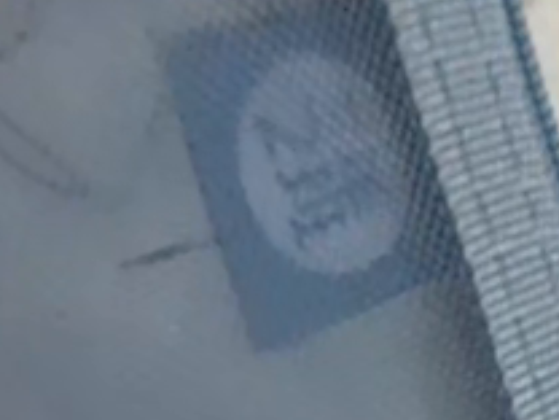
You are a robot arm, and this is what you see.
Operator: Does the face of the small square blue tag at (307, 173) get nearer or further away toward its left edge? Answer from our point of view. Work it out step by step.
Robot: Normal (right, down, forward): [0.48, -0.16, -0.86]
Result: Nearer
